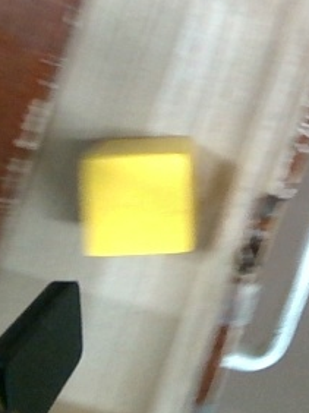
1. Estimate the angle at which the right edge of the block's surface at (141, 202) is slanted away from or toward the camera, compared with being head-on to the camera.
6° toward.
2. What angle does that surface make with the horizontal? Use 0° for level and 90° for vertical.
5°.
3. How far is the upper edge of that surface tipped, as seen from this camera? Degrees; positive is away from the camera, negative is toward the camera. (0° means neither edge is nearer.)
-17
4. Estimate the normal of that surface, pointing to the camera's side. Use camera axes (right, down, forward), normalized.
x=-0.08, y=0.30, z=-0.95
